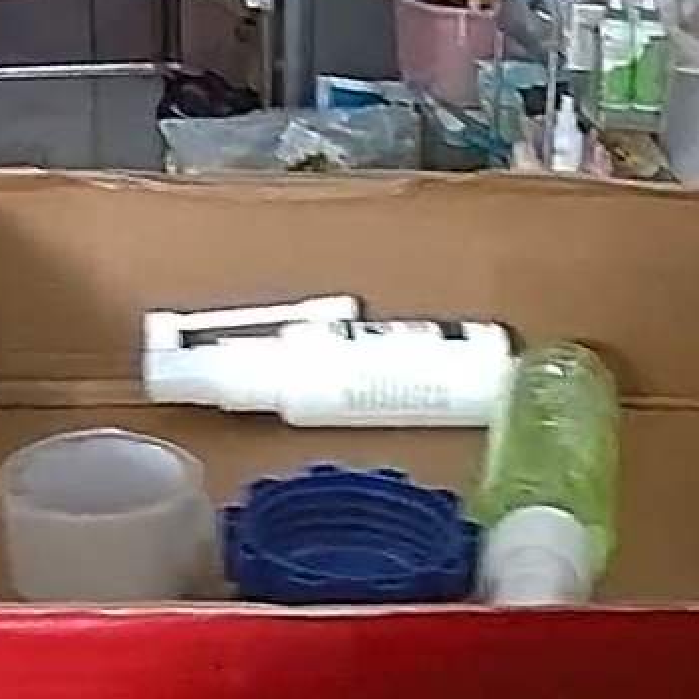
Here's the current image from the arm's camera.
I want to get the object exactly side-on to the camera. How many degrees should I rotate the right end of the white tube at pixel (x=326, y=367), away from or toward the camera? turn it 4° away from the camera
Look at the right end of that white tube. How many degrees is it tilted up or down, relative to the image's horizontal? 4° down
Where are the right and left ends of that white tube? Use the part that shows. (x=511, y=382) and (x=139, y=356)
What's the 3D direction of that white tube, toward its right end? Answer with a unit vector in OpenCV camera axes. [1.00, 0.07, -0.05]
